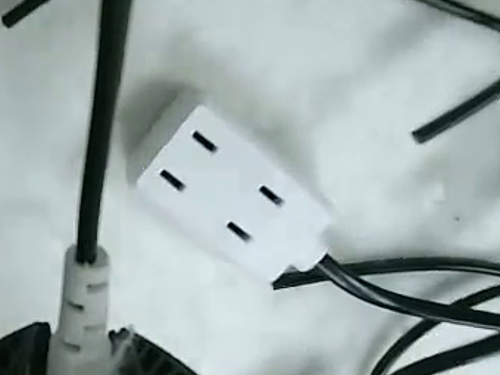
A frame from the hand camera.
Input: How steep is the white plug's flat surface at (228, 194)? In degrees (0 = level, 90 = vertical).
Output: 4 degrees
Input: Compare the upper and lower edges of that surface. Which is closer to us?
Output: The upper edge
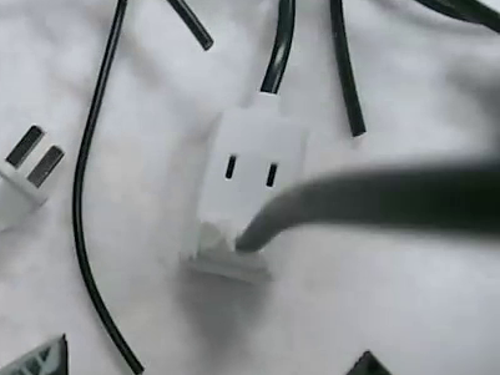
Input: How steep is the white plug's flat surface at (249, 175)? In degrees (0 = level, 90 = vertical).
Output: 4 degrees
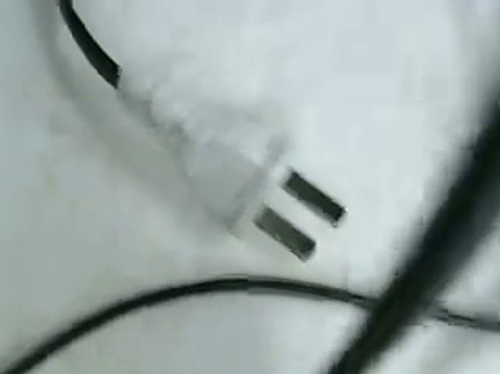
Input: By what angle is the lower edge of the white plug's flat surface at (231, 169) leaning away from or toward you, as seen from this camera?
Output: Toward me by 21 degrees
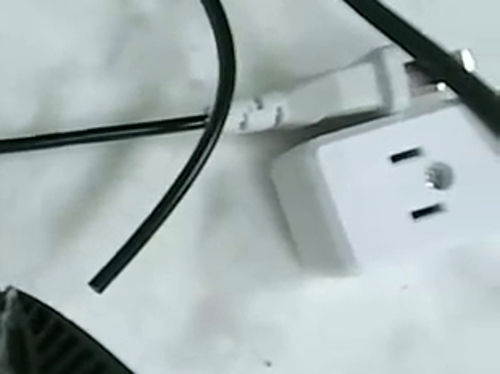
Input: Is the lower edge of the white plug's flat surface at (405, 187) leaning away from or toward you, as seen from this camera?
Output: Toward me
